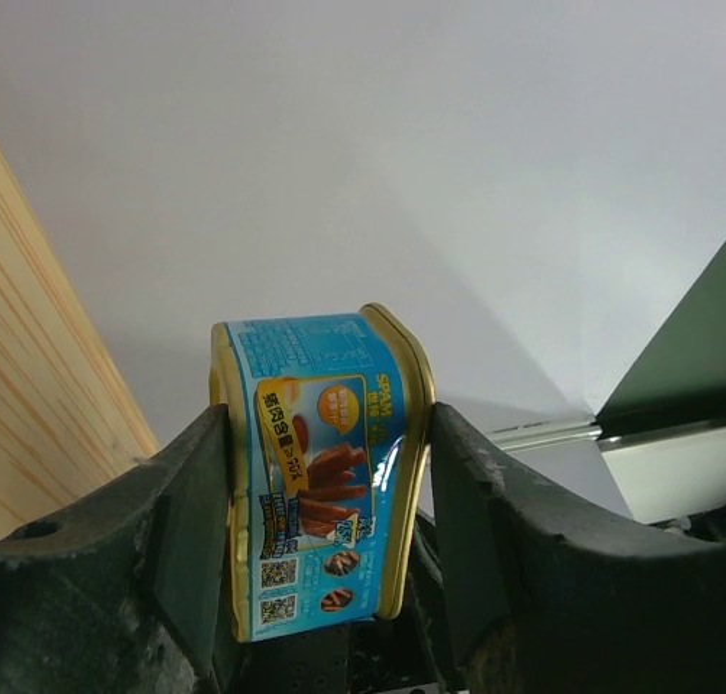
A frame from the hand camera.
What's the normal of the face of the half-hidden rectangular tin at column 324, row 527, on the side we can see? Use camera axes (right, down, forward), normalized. x=0.31, y=0.43, z=-0.85
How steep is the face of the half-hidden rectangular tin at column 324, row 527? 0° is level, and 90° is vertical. 83 deg
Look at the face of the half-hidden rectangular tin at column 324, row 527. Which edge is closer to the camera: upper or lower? the upper edge
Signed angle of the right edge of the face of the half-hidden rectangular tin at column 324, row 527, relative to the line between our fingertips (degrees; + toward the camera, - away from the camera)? -15
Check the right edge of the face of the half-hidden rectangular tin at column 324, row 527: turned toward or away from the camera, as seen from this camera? away from the camera
